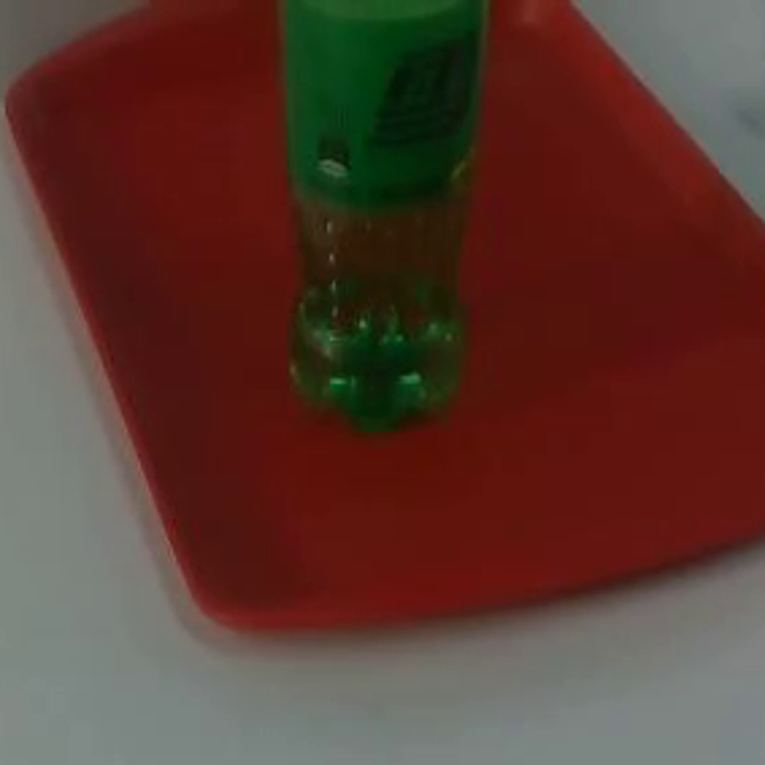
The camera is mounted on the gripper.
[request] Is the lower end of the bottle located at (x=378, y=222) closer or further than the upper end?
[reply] Further
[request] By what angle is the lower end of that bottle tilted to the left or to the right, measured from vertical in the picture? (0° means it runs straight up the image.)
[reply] To the left by 2 degrees
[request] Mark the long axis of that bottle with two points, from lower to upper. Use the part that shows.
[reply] (x=373, y=428) and (x=384, y=0)
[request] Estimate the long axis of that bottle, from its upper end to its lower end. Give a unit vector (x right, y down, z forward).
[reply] (-0.02, 0.67, 0.74)
